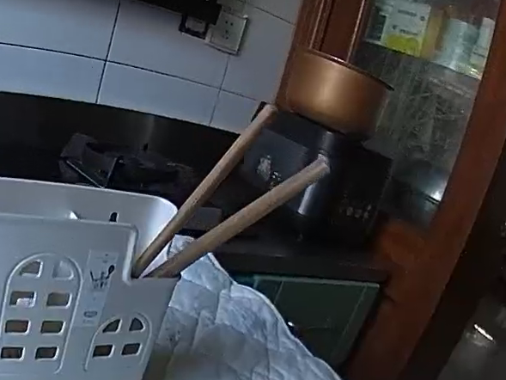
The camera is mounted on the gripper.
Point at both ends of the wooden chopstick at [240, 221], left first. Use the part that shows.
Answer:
[151, 280] and [328, 163]
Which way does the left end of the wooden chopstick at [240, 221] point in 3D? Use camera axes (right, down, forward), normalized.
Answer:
x=-0.81, y=0.56, z=0.16
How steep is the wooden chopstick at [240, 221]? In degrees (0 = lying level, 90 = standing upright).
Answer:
55 degrees
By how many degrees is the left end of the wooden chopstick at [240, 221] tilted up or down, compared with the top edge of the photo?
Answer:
down by 33 degrees
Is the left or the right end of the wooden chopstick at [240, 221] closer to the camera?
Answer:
right
